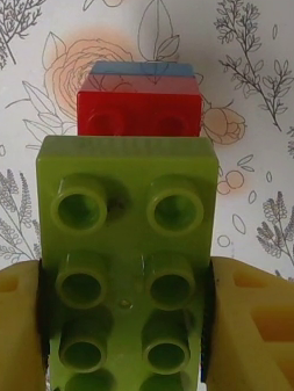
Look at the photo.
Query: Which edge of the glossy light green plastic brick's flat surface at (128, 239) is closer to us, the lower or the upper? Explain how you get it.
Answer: Normal (right, down, forward): (0.03, 0.38, -0.92)
Result: Upper.
